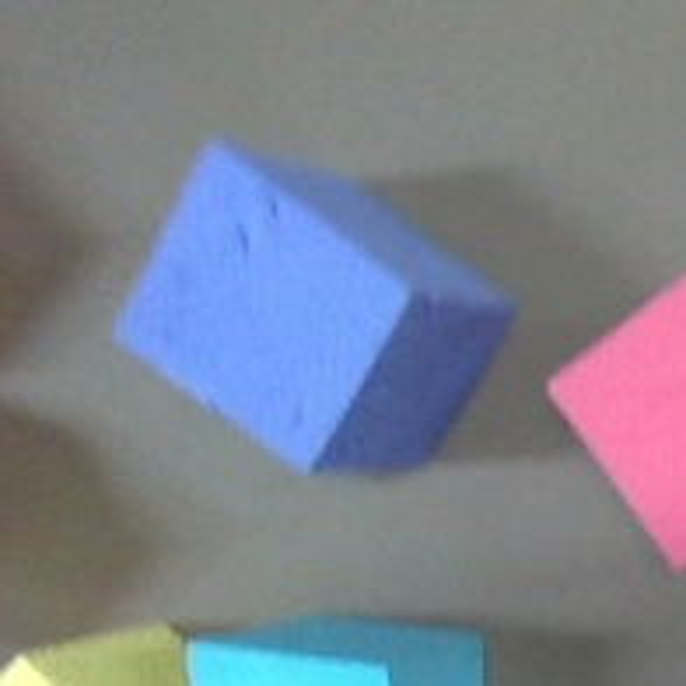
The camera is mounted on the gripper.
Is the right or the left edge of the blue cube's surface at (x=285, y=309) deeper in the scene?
Left.

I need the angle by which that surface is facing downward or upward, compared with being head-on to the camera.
0 deg.

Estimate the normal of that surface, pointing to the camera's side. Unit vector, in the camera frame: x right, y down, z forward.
x=-0.52, y=0.02, z=-0.86

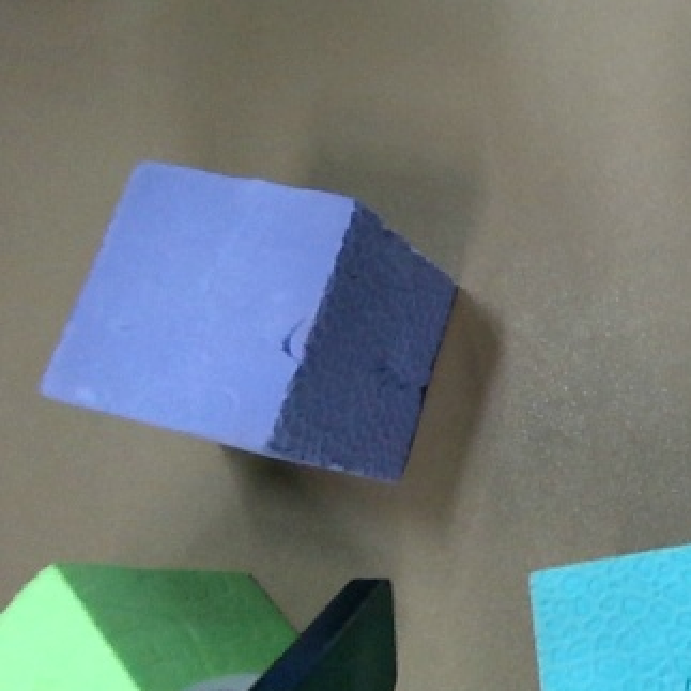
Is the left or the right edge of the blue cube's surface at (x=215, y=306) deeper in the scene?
Left.

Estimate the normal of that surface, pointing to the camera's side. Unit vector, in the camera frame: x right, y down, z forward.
x=-0.48, y=-0.27, z=-0.83

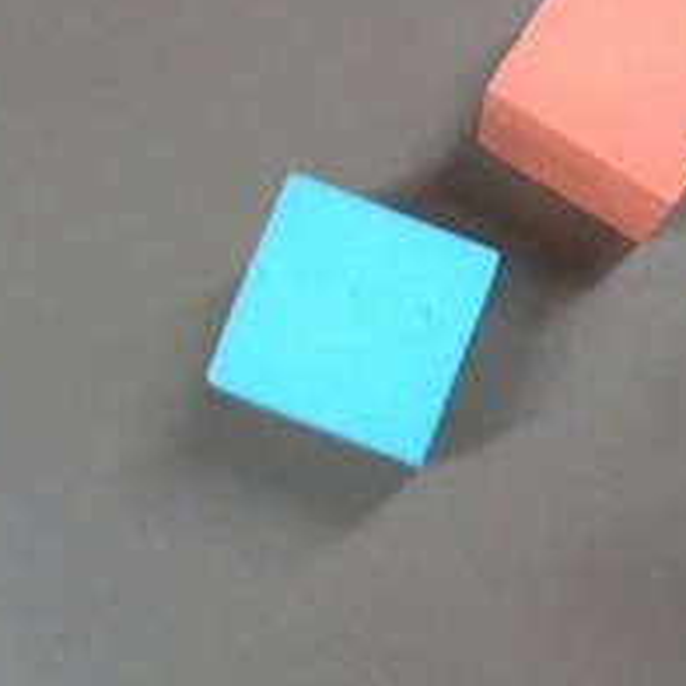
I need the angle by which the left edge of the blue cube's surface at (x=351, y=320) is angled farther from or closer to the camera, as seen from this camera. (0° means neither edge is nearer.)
3 deg farther.

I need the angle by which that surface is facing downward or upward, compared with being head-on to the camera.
9 deg up.

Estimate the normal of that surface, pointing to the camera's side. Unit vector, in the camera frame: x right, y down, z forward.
x=-0.06, y=-0.14, z=-0.99

